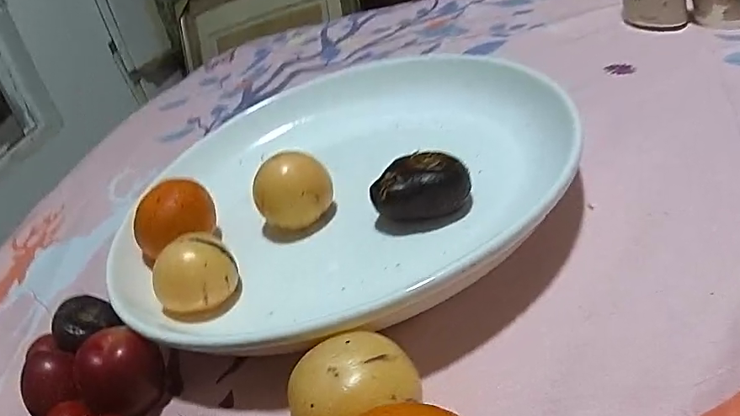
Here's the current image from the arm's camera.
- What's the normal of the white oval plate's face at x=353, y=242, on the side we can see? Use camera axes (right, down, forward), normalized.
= [-0.30, -0.80, -0.52]
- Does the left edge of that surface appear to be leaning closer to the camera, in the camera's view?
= nope
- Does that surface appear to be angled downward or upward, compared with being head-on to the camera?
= up
